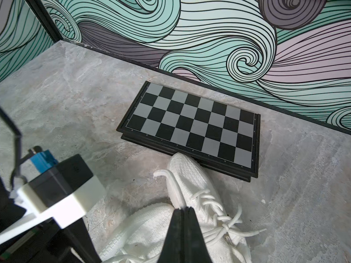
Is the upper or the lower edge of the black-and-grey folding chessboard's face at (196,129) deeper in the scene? The upper edge
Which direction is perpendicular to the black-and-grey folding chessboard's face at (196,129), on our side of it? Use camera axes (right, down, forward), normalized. x=0.03, y=-0.50, z=-0.87
